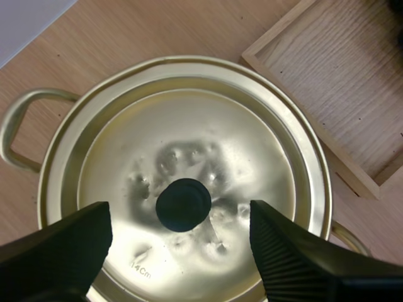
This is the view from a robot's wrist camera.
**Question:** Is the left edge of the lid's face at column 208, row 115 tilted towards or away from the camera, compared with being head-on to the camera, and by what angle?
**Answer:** Towards the camera by 2°

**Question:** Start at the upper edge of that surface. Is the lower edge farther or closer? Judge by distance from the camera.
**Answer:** Closer

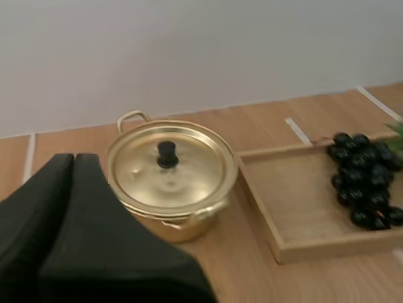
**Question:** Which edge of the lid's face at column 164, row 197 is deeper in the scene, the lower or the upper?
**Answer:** The upper edge

